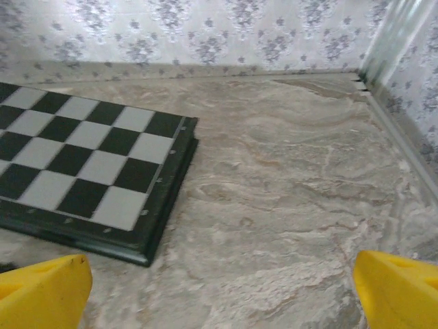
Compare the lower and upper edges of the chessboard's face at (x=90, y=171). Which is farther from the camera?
the upper edge
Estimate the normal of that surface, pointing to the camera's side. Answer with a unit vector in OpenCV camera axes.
(0.03, -0.61, -0.79)
